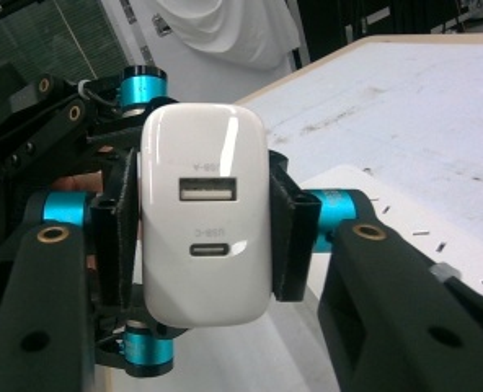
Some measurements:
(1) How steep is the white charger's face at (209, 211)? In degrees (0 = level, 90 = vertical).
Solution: 62 degrees.
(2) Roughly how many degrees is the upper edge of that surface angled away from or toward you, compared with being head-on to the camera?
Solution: 1 degree away.
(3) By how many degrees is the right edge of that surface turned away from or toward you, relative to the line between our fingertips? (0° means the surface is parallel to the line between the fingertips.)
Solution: 5 degrees away.
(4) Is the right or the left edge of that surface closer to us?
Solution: Left.
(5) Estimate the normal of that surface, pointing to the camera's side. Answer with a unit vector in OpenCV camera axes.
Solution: [0.30, -0.06, -0.95]
